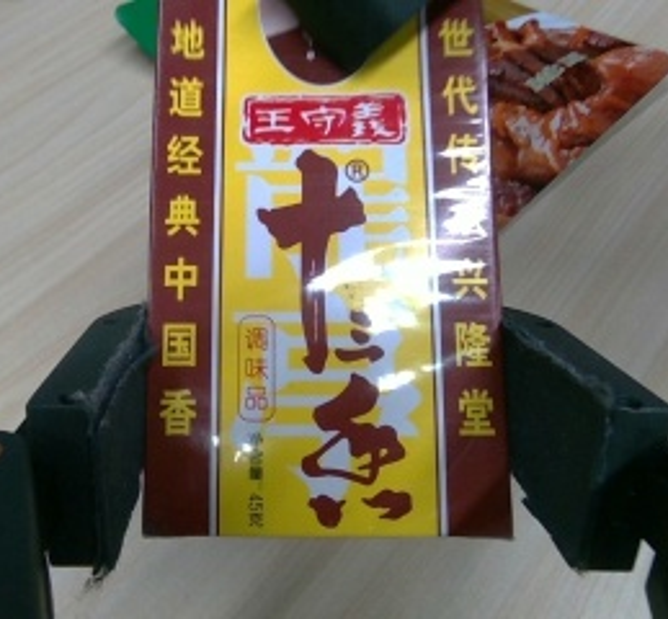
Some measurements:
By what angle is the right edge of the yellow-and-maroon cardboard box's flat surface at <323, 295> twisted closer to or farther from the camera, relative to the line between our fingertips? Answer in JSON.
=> {"direction": "closer", "degrees": 3}
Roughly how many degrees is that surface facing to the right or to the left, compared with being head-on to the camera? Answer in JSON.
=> {"direction": "right", "degrees": 2}
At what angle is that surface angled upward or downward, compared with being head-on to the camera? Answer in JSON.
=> {"direction": "up", "degrees": 10}
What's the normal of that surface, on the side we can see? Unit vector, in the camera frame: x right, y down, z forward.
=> x=0.06, y=-0.16, z=-0.99
